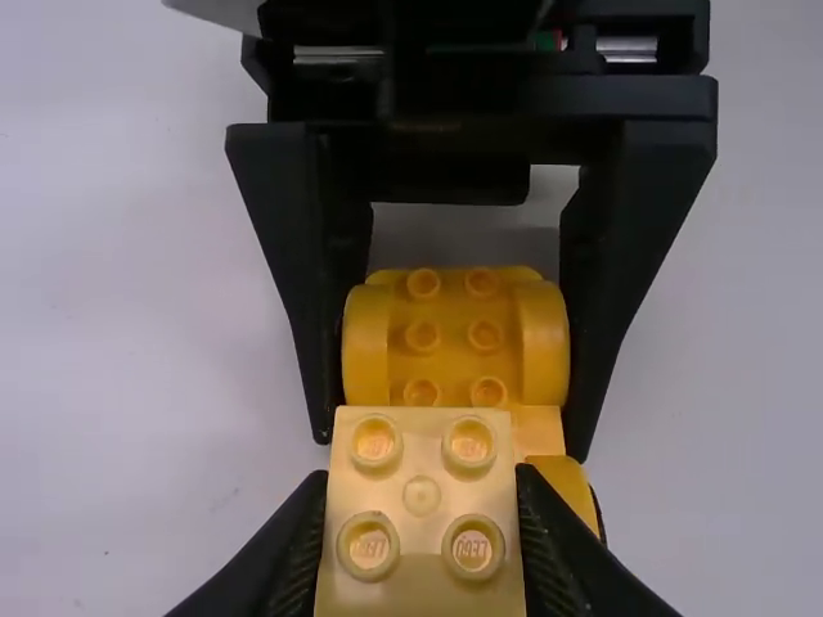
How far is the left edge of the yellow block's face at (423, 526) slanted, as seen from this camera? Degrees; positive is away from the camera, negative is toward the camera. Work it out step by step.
Normal (right, down, forward): (-0.07, -0.47, -0.88)
Result: 3
